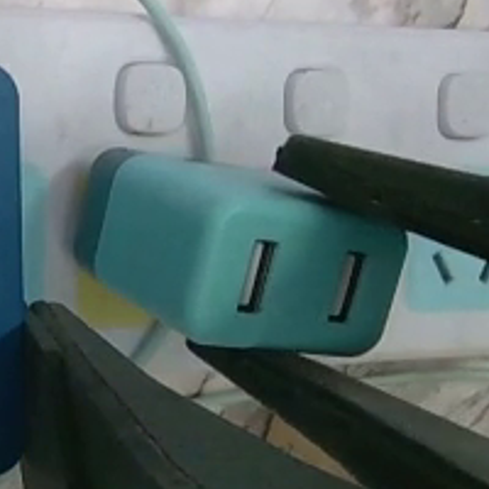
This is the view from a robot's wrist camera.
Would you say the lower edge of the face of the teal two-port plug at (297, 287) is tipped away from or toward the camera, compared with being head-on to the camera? Away from the camera
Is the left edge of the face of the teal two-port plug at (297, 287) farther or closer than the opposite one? Closer
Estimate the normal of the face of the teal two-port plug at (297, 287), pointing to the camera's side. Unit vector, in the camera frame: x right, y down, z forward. [0.53, 0.27, -0.81]
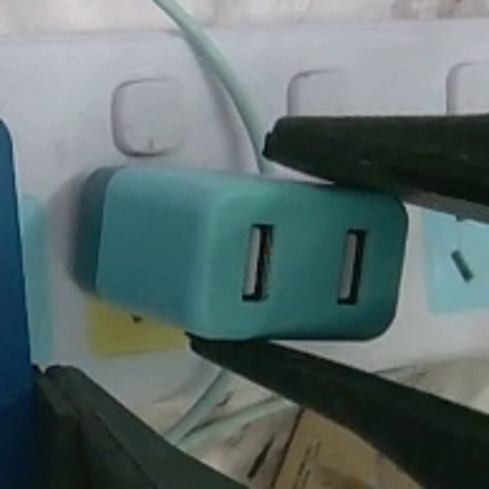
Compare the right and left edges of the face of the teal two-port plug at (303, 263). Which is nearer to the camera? The left edge
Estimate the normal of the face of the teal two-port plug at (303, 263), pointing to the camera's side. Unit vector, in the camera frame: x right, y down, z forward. [0.55, 0.10, -0.83]
